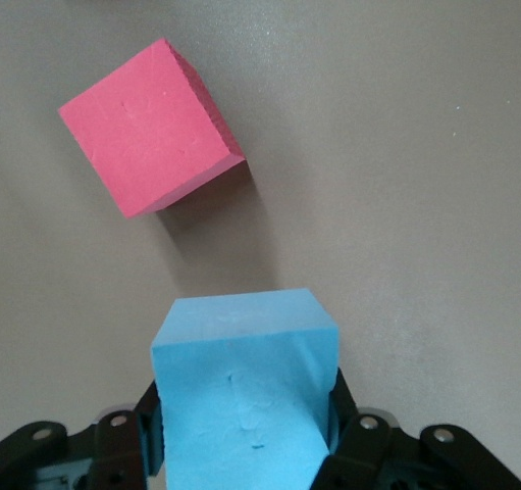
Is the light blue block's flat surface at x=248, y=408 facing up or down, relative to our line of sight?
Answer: down
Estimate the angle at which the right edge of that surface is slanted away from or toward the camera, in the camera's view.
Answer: 4 degrees away from the camera
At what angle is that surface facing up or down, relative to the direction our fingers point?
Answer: 2 degrees down
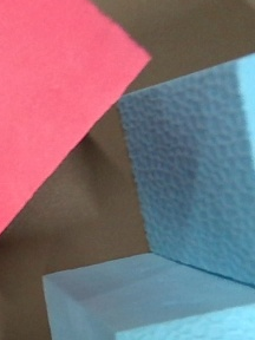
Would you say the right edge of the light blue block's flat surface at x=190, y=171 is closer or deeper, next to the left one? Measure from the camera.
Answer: closer
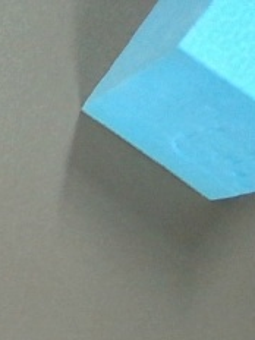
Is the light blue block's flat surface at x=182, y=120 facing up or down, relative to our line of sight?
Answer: down
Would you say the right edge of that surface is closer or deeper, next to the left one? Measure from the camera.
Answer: closer
